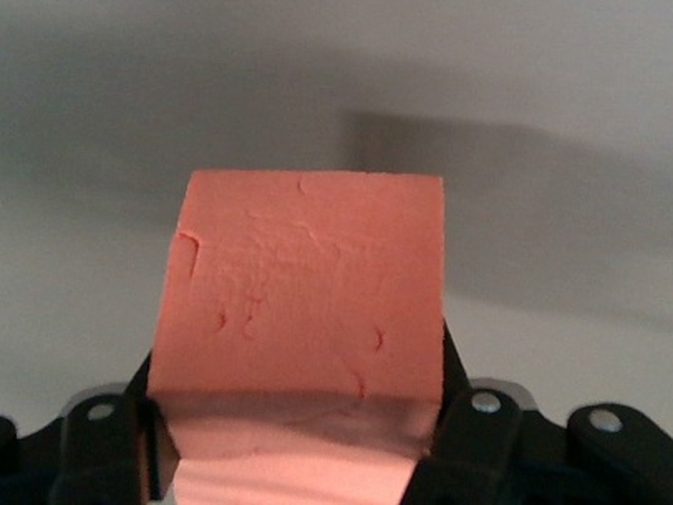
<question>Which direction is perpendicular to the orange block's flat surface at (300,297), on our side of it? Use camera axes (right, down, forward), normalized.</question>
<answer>[-0.04, -0.49, -0.87]</answer>
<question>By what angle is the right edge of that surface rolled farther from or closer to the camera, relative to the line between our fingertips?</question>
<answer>closer to the camera by 1 degree</answer>
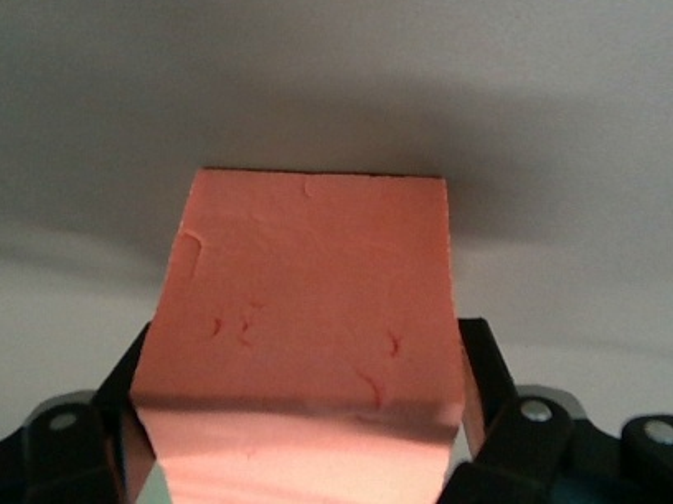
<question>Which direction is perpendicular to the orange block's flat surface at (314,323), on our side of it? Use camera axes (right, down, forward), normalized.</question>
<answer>[-0.02, -0.64, -0.77]</answer>
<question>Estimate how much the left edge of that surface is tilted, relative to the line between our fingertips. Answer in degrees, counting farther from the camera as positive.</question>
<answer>0</answer>
